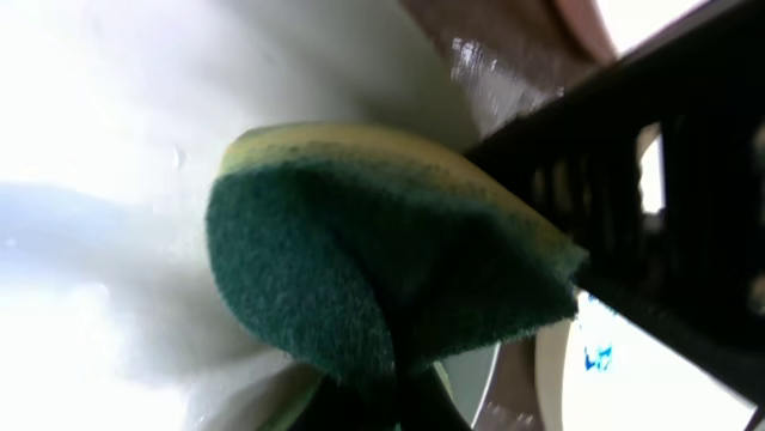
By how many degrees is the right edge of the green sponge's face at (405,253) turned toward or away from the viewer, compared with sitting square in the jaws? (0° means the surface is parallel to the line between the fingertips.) Away from the viewer by 2 degrees.
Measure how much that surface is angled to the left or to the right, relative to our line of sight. To the right by 6 degrees.
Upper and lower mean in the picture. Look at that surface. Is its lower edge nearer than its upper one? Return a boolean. False
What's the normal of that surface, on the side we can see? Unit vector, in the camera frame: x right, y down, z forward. x=0.04, y=0.17, z=-0.98
